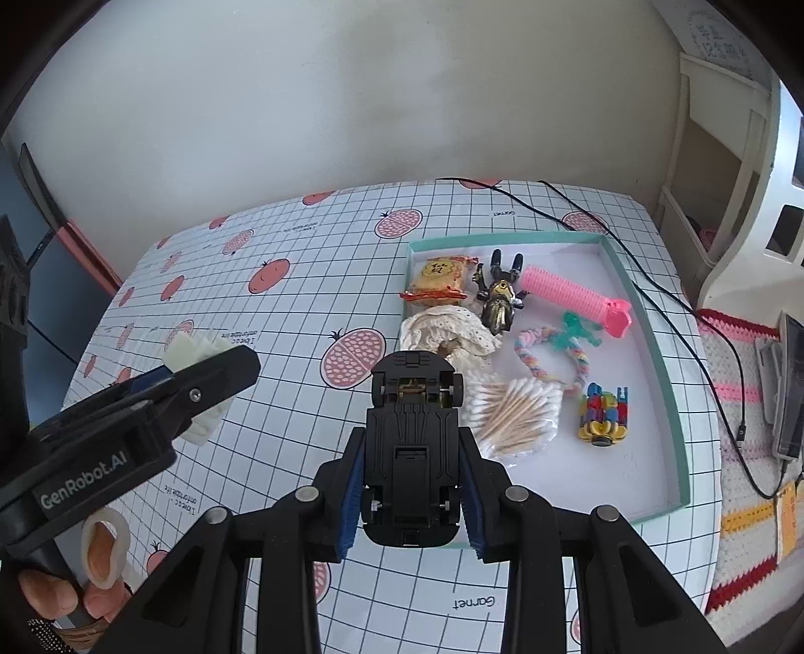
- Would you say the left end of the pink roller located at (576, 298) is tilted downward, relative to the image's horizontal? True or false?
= False.
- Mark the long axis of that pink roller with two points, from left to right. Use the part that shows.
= (521, 275) and (630, 324)
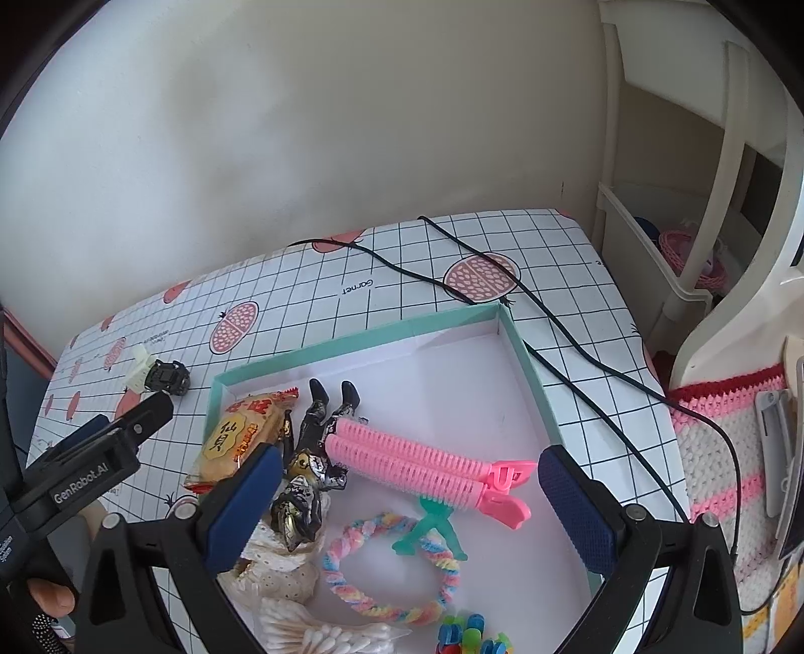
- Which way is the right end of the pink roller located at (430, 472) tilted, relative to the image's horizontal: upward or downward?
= Downward.
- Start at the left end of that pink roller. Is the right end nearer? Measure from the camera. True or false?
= True.
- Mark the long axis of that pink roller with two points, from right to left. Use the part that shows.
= (535, 500) and (327, 435)
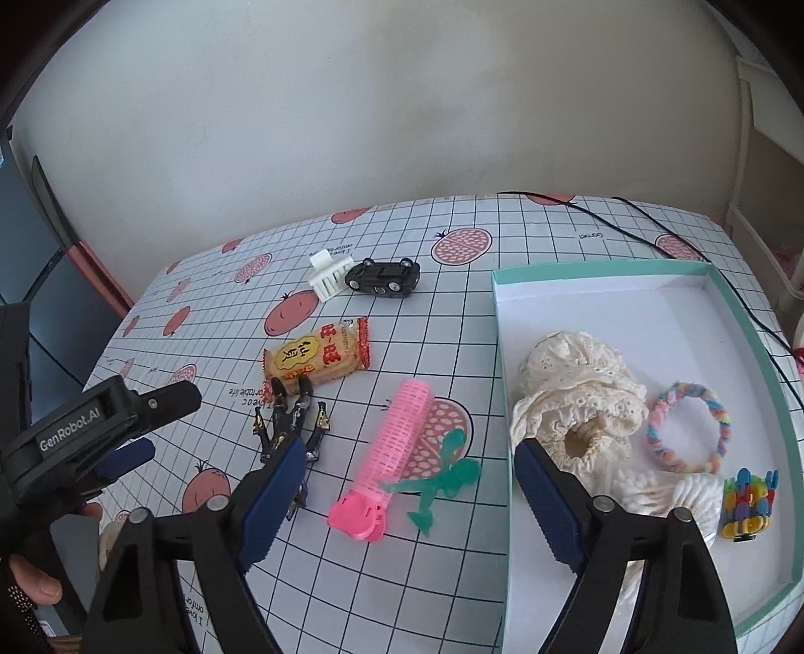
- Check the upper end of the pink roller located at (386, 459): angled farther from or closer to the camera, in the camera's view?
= Farther from the camera.
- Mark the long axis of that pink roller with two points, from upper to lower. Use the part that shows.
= (422, 381) and (348, 536)
